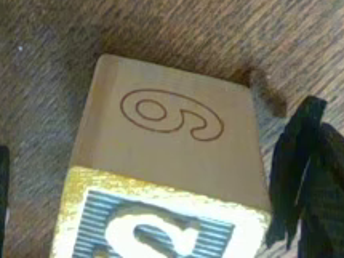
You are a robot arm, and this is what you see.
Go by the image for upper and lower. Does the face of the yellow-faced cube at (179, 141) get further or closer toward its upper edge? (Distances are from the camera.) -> further
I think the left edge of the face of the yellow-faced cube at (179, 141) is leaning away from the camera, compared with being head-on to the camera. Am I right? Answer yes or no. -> no
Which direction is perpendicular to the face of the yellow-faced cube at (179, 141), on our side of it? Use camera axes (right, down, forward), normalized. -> (0.25, -0.71, -0.66)
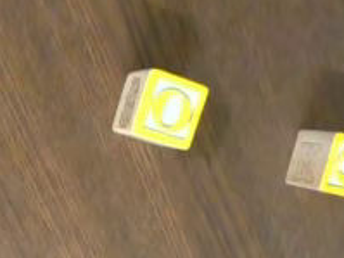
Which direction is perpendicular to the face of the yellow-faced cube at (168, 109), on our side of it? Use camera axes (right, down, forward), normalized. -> (0.39, 0.06, -0.92)
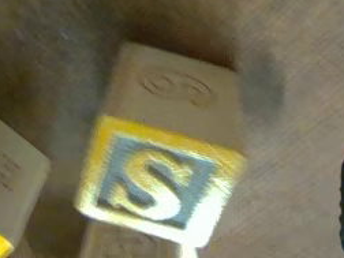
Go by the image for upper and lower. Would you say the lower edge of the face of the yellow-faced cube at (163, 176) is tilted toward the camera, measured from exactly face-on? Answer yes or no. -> no
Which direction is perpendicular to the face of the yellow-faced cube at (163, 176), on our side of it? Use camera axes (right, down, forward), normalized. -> (-0.10, 0.60, -0.79)
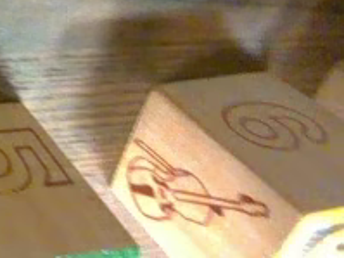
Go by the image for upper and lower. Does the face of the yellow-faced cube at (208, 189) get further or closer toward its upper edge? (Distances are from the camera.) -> closer
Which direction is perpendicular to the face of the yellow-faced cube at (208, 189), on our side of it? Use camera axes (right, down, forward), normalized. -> (-0.72, 0.14, -0.68)
